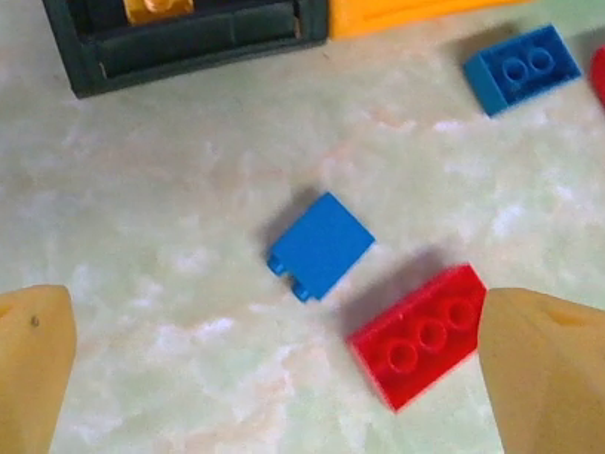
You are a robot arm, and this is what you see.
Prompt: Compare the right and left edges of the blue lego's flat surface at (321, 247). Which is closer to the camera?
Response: left

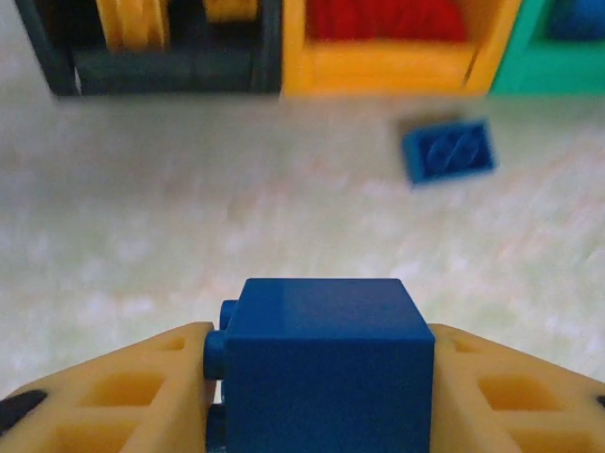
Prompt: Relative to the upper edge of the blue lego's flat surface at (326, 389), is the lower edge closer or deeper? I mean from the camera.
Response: deeper

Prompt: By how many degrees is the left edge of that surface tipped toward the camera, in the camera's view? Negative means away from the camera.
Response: 4

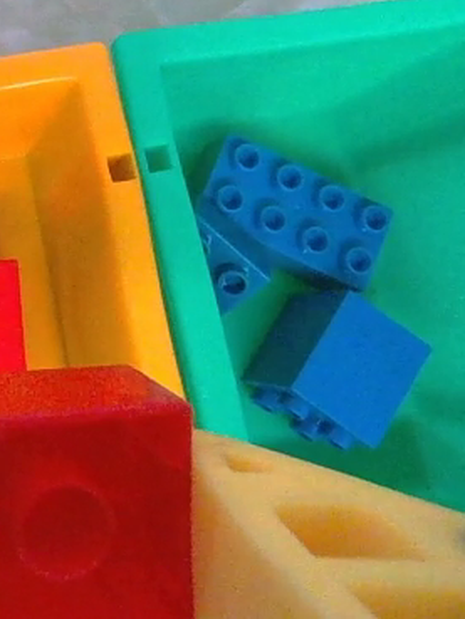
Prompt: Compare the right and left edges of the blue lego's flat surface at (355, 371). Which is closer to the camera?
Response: left

